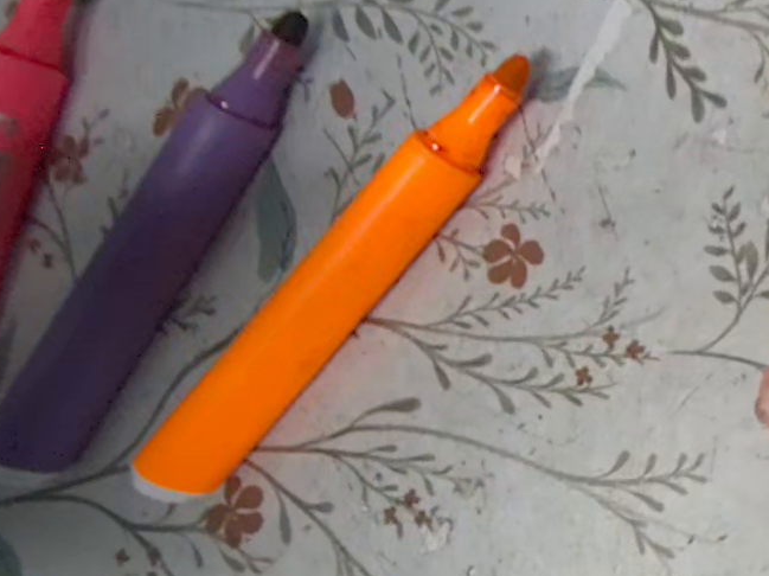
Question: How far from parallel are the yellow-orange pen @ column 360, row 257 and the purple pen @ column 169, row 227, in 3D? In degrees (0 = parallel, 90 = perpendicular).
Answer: 11°

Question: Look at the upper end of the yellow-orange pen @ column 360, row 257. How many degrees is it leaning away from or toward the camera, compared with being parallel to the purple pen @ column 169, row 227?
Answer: 7° toward

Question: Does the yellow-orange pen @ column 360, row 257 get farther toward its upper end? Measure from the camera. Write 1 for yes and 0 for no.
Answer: 0

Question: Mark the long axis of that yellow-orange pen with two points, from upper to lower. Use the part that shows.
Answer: column 529, row 62 and column 155, row 496

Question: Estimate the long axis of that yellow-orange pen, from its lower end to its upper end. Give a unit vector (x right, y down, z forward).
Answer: (0.54, -0.73, -0.43)

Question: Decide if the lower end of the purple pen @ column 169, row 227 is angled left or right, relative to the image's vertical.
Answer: left

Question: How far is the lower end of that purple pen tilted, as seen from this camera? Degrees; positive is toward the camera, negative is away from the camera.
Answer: -21

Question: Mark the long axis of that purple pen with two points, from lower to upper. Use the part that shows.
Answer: column 20, row 474 and column 299, row 12

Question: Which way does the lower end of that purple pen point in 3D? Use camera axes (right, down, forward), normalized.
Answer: (-0.44, 0.84, 0.31)

